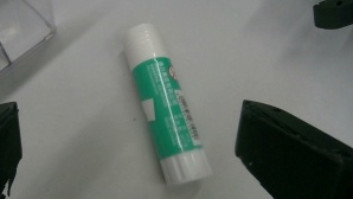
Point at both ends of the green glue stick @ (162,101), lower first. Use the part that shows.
(188,181) and (137,25)
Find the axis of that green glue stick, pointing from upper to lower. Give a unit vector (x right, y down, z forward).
x=0.31, y=0.92, z=-0.25
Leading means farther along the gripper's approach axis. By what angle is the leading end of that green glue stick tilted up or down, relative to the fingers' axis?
53 deg up
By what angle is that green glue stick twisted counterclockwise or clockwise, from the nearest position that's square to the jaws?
16 deg counterclockwise
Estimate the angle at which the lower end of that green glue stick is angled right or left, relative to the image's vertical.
18 deg right
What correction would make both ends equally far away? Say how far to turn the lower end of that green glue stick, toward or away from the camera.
turn it 16 deg away from the camera
